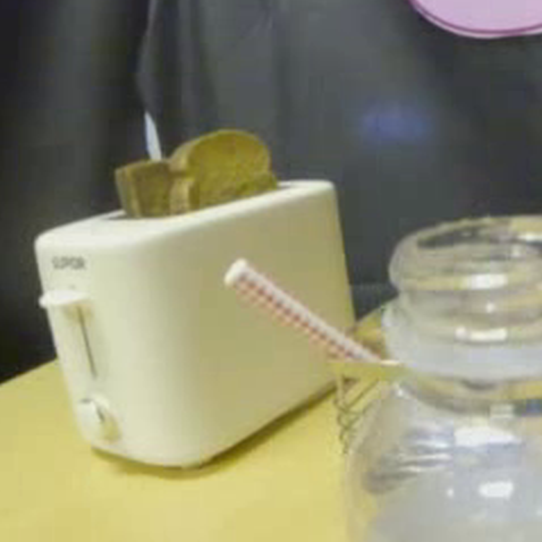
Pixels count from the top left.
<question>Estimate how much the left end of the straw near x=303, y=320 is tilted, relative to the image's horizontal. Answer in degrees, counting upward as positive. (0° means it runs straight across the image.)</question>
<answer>33</answer>
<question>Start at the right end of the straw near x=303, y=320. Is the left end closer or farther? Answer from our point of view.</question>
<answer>Closer.</answer>
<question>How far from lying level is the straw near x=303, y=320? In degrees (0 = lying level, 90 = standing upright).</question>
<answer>49°.</answer>
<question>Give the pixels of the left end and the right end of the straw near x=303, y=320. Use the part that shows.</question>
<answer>x=228, y=270 and x=380, y=369</answer>
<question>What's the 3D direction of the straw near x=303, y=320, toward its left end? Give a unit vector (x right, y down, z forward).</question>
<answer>[-0.79, -0.60, -0.14]</answer>
